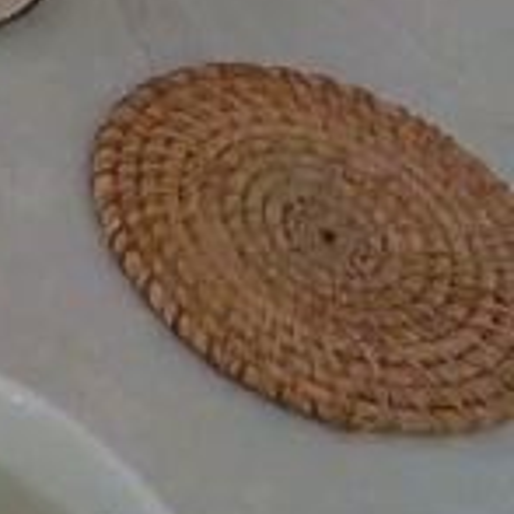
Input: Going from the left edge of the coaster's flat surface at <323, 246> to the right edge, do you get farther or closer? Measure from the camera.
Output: farther
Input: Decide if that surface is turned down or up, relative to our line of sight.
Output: up
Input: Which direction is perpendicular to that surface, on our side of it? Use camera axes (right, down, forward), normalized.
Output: (0.44, -0.56, -0.70)
